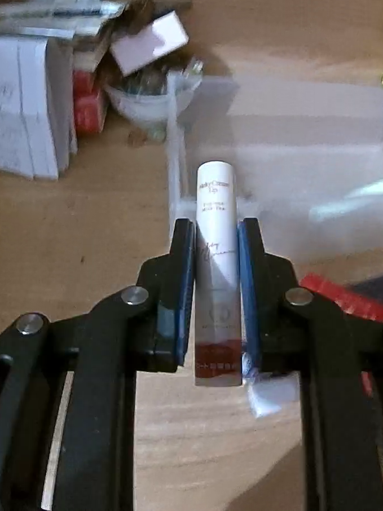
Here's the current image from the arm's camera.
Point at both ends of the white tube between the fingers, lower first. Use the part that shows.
<220, 386> and <215, 161>

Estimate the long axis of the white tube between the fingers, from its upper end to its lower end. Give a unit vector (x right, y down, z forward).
[-0.02, 0.92, -0.38]

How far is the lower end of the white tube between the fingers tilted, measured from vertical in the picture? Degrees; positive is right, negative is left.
1

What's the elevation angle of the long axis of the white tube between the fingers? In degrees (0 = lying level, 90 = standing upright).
12 deg.

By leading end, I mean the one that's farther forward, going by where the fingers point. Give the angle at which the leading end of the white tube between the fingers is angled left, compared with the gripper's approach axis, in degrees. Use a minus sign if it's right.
1

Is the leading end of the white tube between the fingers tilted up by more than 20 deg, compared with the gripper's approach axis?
Yes.

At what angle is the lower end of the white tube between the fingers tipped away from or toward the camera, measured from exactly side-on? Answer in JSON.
{"direction": "toward", "degrees": 22}

